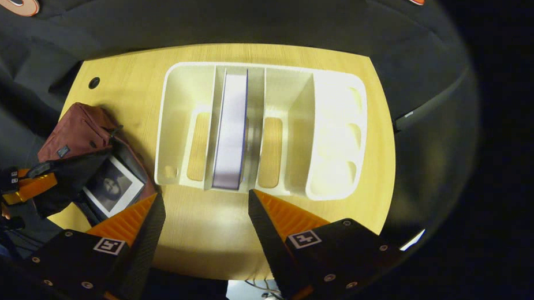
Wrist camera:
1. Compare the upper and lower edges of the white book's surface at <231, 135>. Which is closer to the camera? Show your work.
Normal (right, down, forward): [0.19, -0.19, -0.96]
Result: Lower
